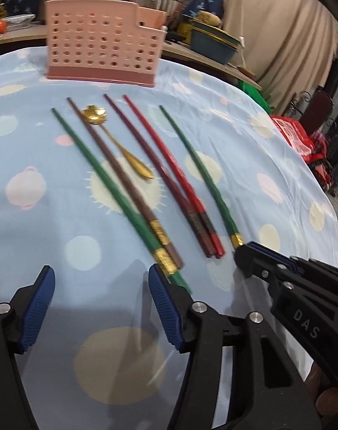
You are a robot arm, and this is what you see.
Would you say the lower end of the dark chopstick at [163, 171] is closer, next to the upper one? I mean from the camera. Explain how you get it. Ends: lower [212, 255]; upper [104, 94]
Axis, upper to lower (right, down, forward): [0.47, 0.82, -0.32]
Result: yep
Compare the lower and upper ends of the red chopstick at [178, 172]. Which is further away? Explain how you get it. Ends: lower [222, 256]; upper [123, 95]
Axis, upper to lower (right, down, forward): [0.41, 0.84, -0.37]
Result: upper
